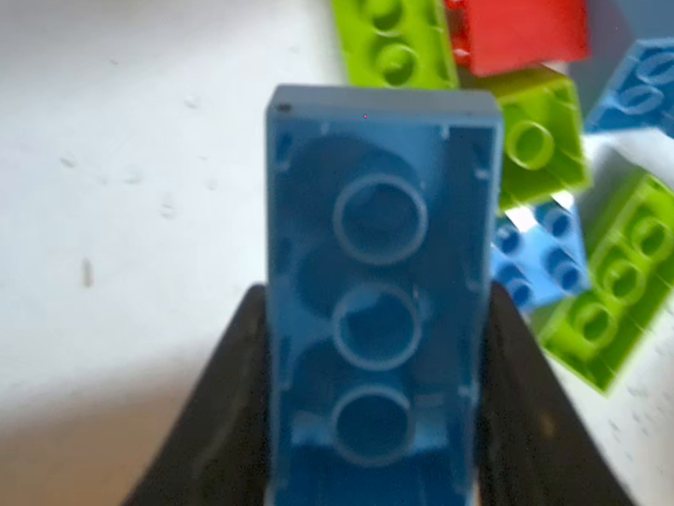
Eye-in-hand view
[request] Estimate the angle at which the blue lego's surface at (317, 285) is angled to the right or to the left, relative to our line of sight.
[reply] Left by 3°.
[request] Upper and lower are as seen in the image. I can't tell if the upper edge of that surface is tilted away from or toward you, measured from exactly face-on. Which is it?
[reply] Toward.
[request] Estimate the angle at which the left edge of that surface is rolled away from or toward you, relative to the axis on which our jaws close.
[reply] Toward by 1°.
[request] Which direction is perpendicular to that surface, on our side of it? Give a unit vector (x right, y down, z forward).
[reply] x=-0.02, y=0.44, z=-0.90
